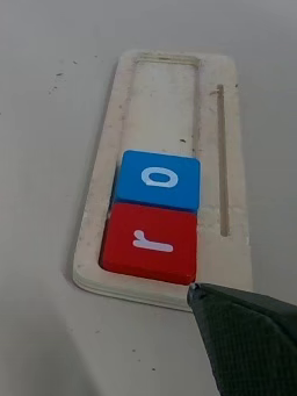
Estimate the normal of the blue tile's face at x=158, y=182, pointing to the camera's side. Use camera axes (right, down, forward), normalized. [0.19, -0.70, -0.69]
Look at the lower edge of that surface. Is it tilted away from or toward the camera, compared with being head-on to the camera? toward the camera
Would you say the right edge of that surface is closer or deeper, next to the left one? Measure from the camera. deeper
